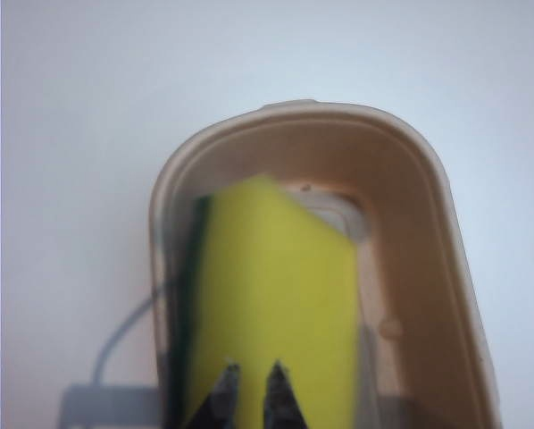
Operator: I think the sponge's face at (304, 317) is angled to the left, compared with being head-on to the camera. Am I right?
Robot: no
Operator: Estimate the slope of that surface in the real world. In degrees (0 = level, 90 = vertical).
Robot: 47°
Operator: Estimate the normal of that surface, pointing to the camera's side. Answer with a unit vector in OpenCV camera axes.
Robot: [0.70, -0.13, -0.70]
